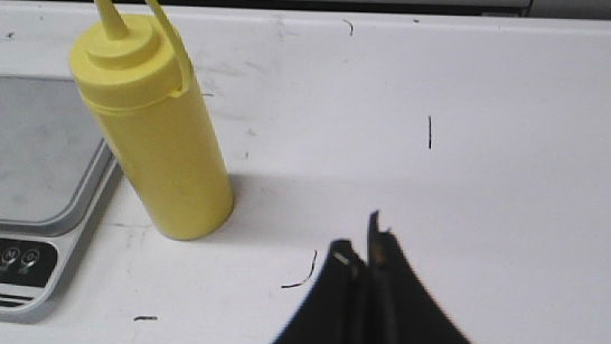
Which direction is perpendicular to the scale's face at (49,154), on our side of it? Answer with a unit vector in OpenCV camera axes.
(-0.07, -0.58, -0.81)
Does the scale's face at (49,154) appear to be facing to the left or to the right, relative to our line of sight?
left
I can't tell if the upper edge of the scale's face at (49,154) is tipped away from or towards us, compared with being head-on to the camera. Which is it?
away
